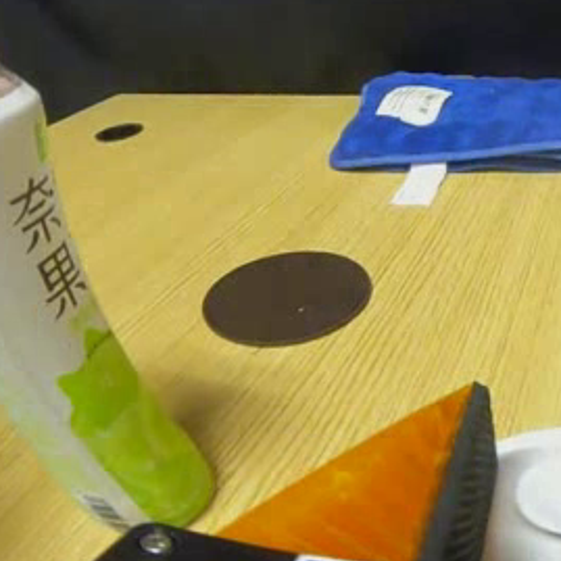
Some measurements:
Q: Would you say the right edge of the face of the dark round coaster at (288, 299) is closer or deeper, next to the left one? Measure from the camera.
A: Closer.
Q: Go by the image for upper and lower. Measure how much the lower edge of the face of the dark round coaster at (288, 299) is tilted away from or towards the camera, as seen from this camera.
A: 57° towards.
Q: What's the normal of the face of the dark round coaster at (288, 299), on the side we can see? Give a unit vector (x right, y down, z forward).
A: (-0.24, -0.83, -0.51)
